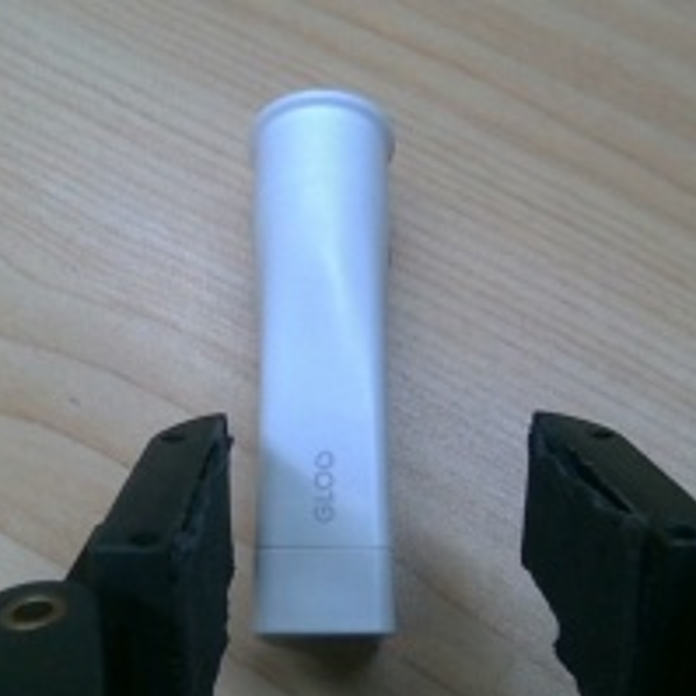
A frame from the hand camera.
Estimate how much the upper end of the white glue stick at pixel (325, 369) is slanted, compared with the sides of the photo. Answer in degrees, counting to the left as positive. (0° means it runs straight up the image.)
1
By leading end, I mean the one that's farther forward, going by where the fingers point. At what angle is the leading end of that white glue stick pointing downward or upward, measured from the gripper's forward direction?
53 deg up
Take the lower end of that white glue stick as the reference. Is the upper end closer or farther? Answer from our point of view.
farther
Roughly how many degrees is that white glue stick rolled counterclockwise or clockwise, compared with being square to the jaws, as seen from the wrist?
1 deg CCW
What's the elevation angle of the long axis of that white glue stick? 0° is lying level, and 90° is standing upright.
2 deg
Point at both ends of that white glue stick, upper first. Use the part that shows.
(321, 89) and (328, 638)
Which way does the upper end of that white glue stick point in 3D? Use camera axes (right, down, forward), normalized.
x=-0.02, y=-0.91, z=0.42
